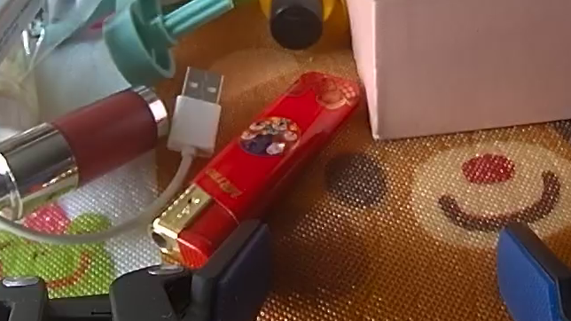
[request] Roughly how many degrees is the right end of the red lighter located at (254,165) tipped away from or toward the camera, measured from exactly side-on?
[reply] 36 deg away from the camera
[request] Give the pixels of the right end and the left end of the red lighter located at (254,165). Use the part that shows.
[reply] (347,75) and (161,255)
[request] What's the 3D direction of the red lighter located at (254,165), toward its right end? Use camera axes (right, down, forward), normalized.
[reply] [0.56, -0.57, 0.60]
